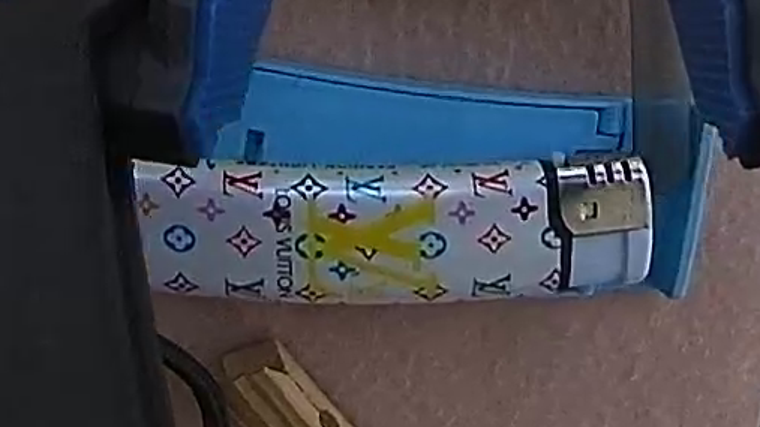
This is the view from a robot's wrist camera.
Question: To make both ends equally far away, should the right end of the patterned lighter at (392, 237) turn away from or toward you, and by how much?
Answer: turn it toward me by 6 degrees

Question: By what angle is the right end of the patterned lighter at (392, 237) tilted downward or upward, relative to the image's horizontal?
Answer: up by 1 degree

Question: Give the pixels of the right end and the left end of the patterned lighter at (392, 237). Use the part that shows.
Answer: (652, 217) and (131, 222)

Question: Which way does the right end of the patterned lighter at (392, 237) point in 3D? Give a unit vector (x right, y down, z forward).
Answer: [1.00, -0.02, 0.09]

